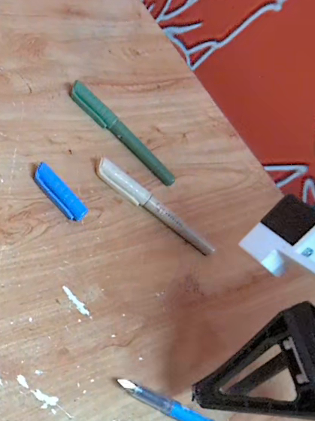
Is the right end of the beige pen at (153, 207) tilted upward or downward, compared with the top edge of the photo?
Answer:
Down.
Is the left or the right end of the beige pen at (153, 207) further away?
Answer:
Right.
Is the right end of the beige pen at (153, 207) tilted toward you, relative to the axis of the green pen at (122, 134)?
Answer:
No.
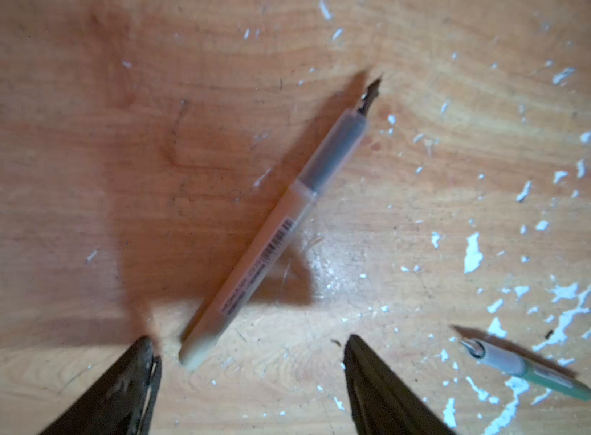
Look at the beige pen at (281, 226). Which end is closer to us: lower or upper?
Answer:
Upper.
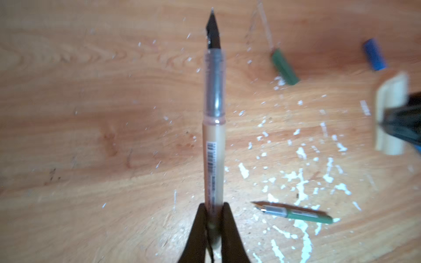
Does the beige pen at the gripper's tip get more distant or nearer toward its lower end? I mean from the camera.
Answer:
More distant.
